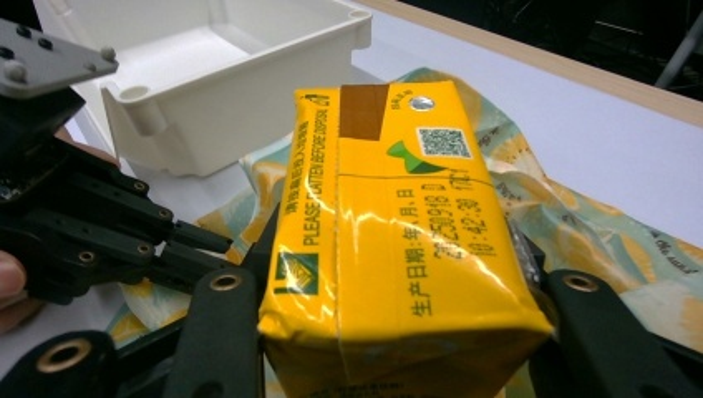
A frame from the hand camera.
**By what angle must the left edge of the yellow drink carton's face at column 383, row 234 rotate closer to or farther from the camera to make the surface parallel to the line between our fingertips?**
Turn it closer to the camera by 3 deg.

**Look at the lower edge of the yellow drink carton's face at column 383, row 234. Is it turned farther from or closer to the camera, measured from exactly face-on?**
Closer.

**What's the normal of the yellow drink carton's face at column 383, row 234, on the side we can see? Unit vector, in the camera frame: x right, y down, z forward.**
(-0.04, -0.62, -0.78)

